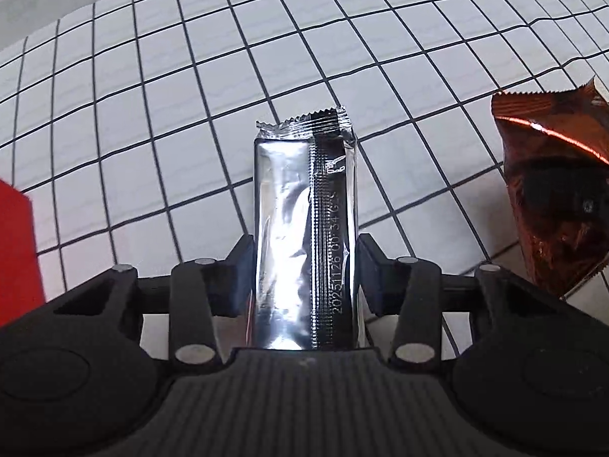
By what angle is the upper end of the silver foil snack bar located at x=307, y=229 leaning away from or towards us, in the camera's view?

away from us by 17 degrees

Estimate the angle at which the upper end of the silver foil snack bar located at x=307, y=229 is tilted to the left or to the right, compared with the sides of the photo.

to the right by 2 degrees

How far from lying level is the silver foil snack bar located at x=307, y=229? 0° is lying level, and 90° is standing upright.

1 degree

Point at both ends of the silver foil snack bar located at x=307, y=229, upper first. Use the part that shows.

x=310, y=106 and x=303, y=351

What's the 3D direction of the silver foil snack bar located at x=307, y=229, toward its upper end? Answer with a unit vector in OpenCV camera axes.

[0.03, -0.96, 0.27]

